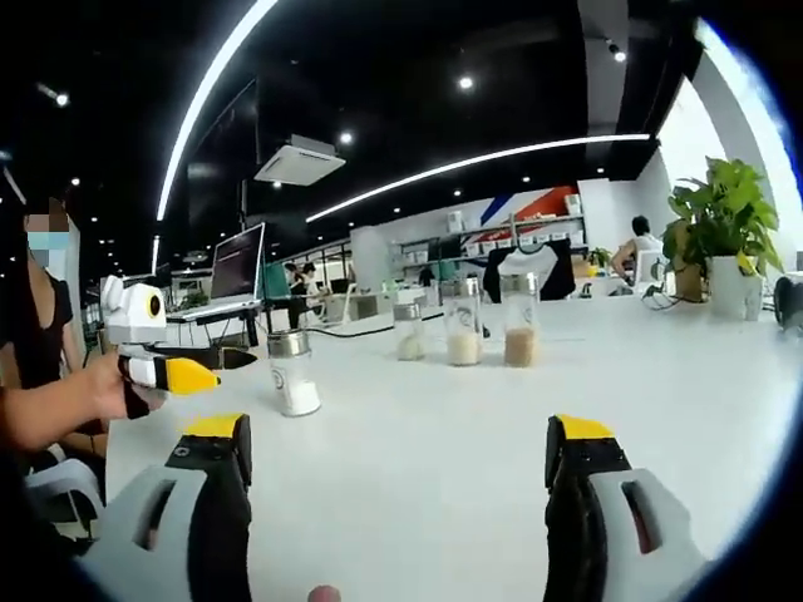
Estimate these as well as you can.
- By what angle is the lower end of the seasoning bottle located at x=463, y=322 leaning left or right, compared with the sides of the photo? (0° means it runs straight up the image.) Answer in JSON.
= {"direction": "right", "degrees": 4}
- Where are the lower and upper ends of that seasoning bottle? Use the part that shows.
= x=466, y=364 and x=459, y=279
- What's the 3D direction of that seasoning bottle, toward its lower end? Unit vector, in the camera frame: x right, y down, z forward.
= (0.10, 0.99, 0.06)
